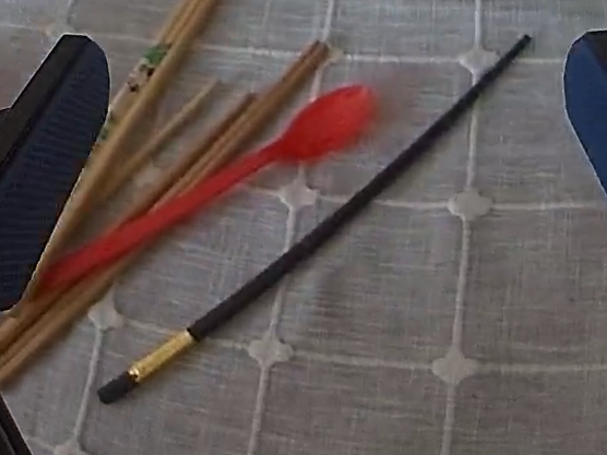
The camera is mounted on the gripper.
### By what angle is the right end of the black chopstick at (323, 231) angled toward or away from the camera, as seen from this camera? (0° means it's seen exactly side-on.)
away by 4 degrees

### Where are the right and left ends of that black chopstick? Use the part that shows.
(529, 35) and (99, 399)

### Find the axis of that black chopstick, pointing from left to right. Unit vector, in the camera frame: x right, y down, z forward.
x=0.75, y=-0.66, z=0.04

